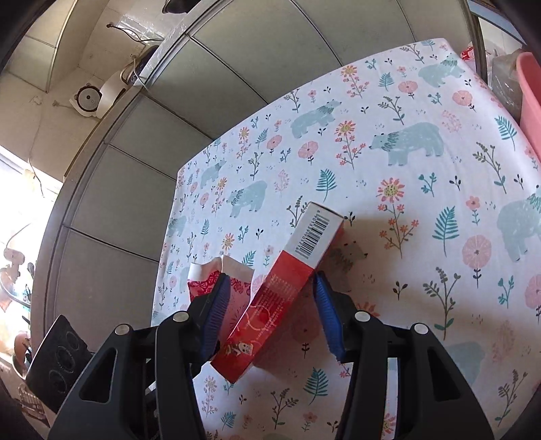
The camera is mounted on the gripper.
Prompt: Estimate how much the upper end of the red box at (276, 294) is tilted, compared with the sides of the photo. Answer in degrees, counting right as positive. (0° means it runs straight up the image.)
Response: 33

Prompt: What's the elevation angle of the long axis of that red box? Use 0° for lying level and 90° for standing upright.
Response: 1 degree

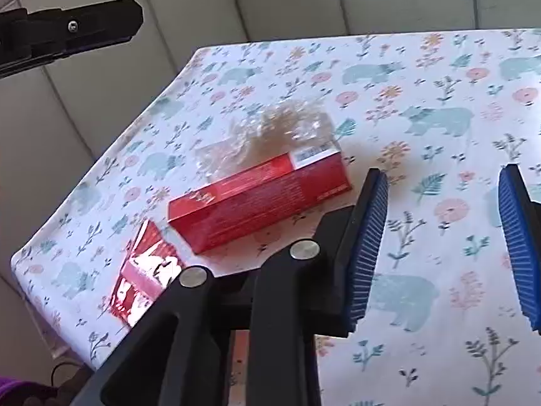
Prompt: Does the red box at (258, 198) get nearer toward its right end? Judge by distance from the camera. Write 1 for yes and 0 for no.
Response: 1

